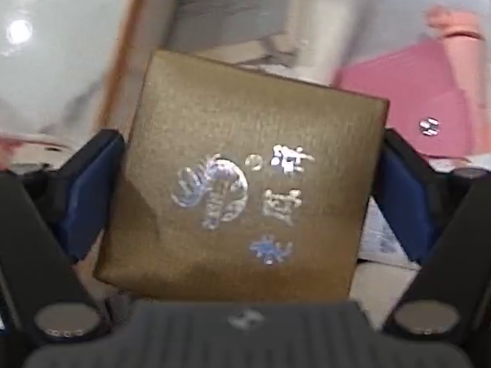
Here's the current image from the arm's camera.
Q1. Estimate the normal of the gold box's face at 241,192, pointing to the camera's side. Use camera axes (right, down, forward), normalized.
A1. x=-0.08, y=-0.03, z=-1.00

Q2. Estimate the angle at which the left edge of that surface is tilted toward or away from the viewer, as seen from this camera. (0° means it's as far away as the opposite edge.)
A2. Away from the viewer by 5°

